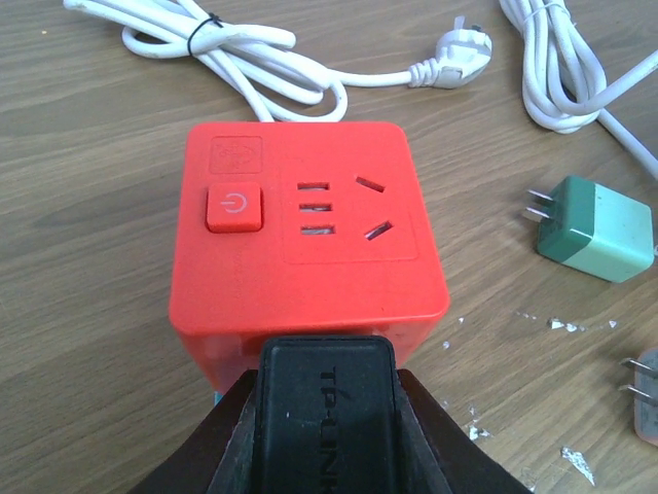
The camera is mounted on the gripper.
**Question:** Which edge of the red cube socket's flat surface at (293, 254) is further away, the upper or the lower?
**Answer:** Upper

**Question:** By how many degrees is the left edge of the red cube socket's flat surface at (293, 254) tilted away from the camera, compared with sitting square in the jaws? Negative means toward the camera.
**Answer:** -7

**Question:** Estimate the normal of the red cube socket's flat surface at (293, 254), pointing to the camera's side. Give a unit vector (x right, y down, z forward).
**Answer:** (0.11, -0.49, -0.86)

